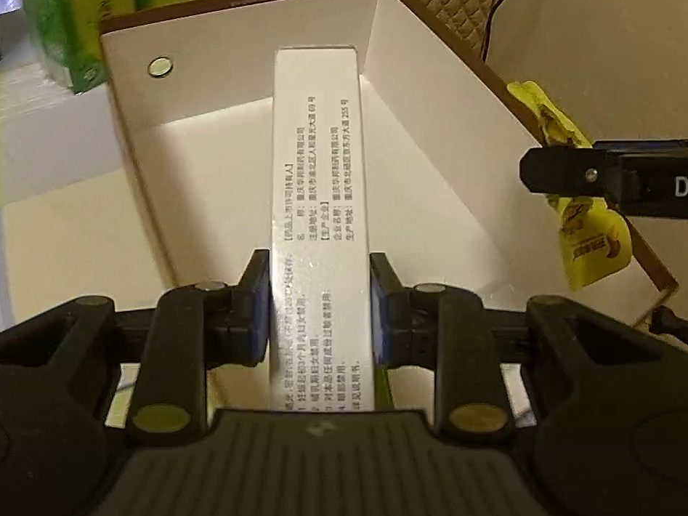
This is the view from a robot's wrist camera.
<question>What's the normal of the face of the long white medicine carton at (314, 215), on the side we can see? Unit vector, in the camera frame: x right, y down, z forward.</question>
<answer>(0.04, -0.25, -0.97)</answer>
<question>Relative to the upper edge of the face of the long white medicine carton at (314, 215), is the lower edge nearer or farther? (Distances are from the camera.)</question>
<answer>Nearer.</answer>
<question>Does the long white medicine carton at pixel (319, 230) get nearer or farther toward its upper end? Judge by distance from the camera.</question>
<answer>Farther.</answer>
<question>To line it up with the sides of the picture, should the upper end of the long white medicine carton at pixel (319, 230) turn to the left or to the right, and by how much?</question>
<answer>Turn it 2 degrees to the right.</answer>
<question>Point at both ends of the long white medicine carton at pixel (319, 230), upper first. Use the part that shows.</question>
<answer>(314, 47) and (324, 412)</answer>
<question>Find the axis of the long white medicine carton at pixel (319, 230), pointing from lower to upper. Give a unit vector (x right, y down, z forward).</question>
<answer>(-0.04, -0.97, 0.24)</answer>
